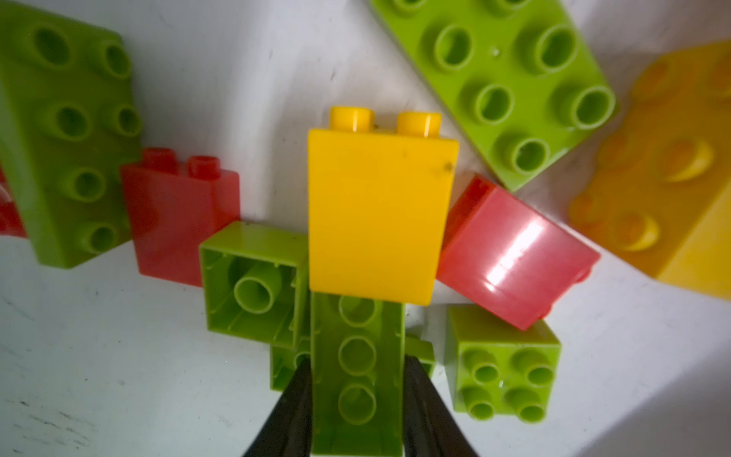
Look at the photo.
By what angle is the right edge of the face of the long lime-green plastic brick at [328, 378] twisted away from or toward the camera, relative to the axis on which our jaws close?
2 degrees toward
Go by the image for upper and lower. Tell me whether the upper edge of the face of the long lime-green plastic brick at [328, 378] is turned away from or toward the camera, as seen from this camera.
toward
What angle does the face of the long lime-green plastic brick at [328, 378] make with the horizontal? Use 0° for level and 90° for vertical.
17 degrees
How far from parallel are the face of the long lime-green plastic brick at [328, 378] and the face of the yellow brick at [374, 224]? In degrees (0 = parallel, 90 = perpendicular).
15 degrees
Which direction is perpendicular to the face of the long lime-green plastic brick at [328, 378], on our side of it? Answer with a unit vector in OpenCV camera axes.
x=0.00, y=0.11, z=-0.99
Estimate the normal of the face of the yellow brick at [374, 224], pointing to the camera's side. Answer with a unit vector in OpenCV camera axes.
x=-0.10, y=0.35, z=-0.93
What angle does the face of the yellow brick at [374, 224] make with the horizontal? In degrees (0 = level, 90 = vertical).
2 degrees
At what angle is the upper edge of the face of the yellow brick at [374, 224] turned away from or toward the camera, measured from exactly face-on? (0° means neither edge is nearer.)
20 degrees toward
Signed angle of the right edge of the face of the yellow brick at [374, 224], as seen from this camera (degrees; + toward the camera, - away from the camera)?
4
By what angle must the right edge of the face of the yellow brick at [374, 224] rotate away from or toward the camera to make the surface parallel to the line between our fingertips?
turn it 7 degrees away from the camera
